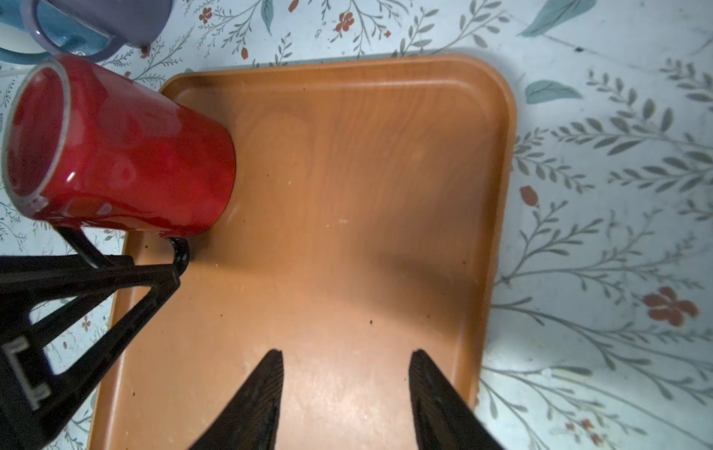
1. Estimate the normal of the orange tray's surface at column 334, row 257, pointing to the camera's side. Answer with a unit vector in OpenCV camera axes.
(-0.33, -0.07, -0.94)
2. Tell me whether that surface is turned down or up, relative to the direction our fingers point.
Up
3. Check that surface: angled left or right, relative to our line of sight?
Left
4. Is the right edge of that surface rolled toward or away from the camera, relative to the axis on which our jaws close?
Toward
